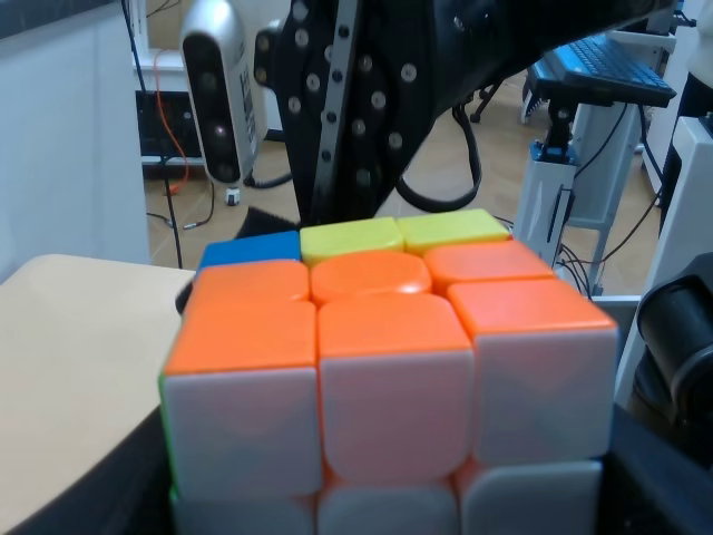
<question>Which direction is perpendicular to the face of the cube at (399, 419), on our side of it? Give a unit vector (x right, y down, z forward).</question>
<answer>(0.05, 0.26, -0.96)</answer>
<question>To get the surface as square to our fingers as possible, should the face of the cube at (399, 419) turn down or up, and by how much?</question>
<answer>turn it 8 deg down</answer>
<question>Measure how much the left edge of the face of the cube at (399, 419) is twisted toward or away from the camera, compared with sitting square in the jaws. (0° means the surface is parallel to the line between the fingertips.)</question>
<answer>3 deg toward the camera</answer>
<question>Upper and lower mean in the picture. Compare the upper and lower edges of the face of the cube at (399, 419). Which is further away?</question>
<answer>the lower edge</answer>
